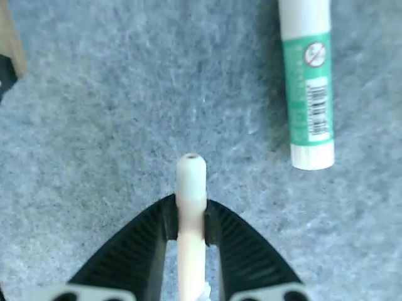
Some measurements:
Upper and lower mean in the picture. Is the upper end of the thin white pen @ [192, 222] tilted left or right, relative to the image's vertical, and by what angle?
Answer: Left by 1°.
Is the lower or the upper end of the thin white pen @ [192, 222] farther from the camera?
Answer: Lower.
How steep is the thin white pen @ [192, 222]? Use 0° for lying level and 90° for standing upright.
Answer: 2°.
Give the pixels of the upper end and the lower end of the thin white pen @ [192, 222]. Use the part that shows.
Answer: [191, 153] and [192, 300]
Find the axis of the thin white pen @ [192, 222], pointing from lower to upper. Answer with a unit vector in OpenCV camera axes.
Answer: x=0.00, y=-0.95, z=-0.32
